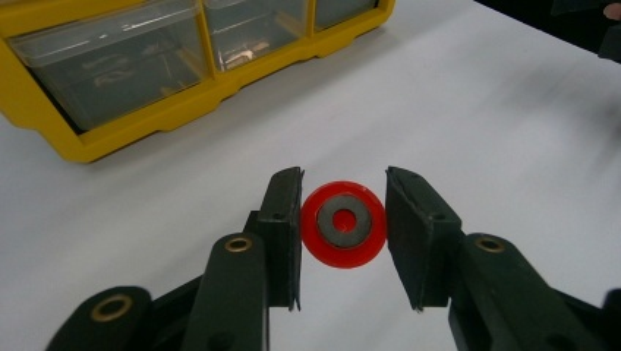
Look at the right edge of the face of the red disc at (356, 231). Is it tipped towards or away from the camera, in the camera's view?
Away.
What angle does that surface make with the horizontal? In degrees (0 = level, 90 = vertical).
32°.
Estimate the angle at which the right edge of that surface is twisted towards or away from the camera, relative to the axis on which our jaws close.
Away by 7°.
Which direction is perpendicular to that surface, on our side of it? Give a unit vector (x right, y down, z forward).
(0.12, -0.06, -0.99)
